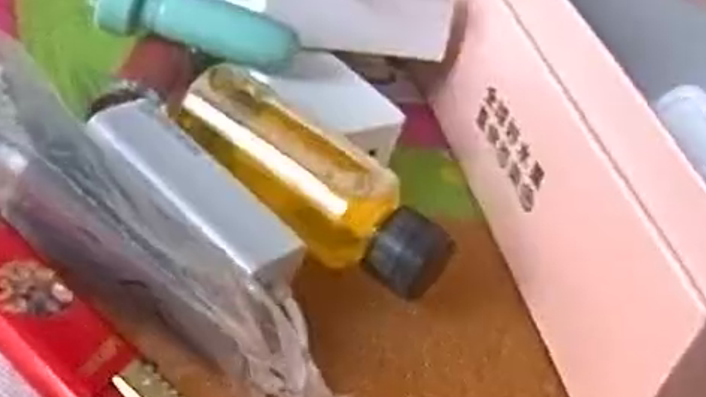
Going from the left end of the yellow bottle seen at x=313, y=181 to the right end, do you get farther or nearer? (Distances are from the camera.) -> nearer
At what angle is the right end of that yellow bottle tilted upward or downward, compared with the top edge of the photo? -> downward by 40 degrees
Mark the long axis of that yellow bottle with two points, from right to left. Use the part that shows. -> x=432, y=282 and x=192, y=81
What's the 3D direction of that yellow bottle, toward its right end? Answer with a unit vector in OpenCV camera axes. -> (0.74, 0.62, -0.26)
